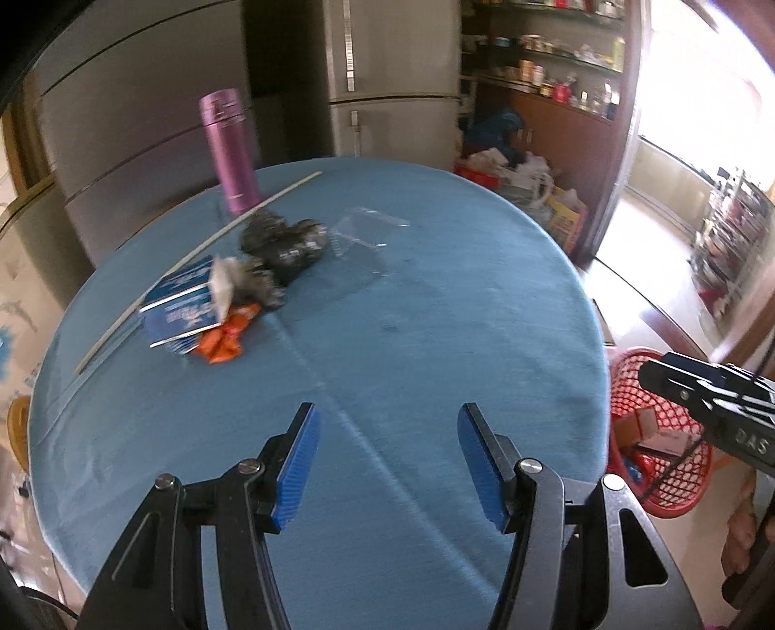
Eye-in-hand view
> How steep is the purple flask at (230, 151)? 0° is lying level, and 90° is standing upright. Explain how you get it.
Ends: upper (216, 91); lower (247, 212)
Axis, lower to upper (right, down, forward): (-0.01, -0.66, -0.75)
Up: (-0.02, -0.68, -0.73)
Result: 88°.
